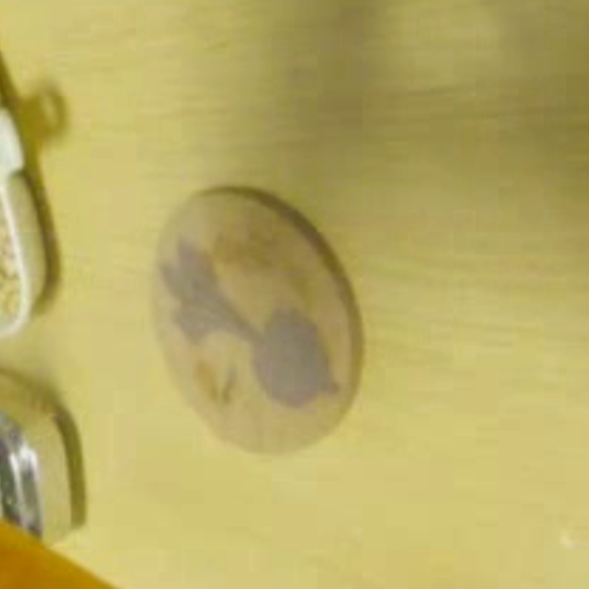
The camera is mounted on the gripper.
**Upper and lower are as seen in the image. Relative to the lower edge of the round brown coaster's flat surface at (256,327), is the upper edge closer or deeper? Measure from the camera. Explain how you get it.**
Normal (right, down, forward): [-0.67, 0.36, -0.65]
Result: Closer

